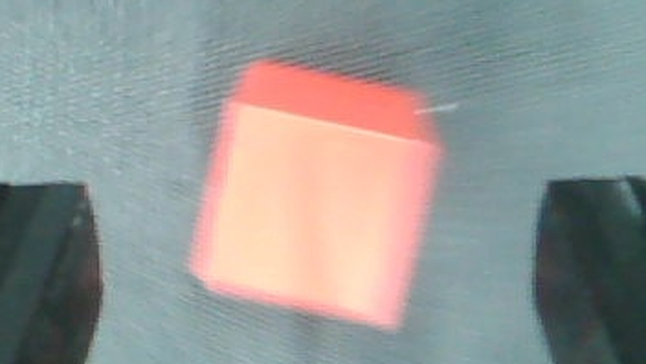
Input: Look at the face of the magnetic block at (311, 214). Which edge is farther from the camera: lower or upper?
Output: the lower edge
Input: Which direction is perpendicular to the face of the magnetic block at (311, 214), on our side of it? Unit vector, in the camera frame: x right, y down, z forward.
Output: [-0.03, 0.29, -0.96]
